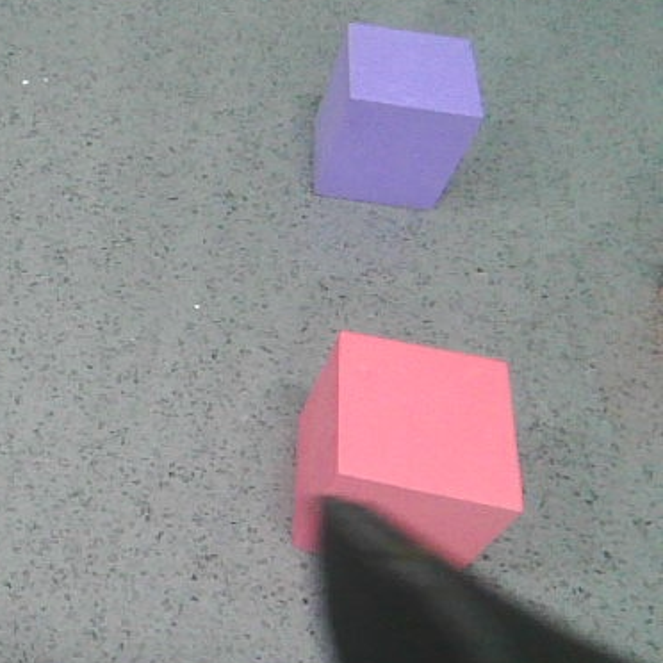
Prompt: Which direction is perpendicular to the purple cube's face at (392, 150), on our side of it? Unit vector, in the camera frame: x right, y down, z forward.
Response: (0.01, 0.77, -0.64)

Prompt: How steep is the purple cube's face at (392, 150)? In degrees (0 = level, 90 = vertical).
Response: 89°.

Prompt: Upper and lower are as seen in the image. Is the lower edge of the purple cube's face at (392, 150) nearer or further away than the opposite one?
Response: Further away.

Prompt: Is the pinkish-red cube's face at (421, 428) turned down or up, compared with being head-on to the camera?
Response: Up.

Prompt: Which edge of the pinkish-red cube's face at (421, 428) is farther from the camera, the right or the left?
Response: Right.

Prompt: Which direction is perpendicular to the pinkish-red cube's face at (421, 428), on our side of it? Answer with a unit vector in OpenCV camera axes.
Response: (0.26, -0.60, -0.76)

